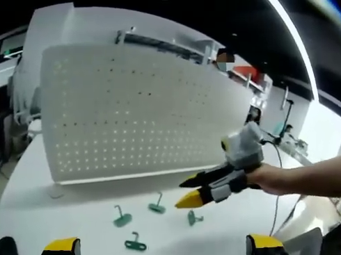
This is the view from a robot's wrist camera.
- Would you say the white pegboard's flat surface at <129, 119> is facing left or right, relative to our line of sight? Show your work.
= Normal (right, down, forward): [0.46, 0.34, -0.82]
Result: Right
